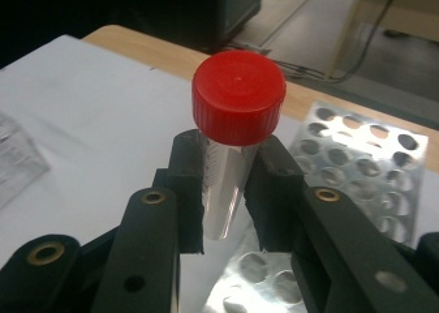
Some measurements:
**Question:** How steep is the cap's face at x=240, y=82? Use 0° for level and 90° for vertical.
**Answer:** 11 deg.

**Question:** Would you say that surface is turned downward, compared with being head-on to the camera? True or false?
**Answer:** False.

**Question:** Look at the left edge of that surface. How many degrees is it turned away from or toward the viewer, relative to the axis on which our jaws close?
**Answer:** 0 deg.

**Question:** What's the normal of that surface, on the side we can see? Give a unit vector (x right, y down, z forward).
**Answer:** (0.05, -0.48, -0.88)

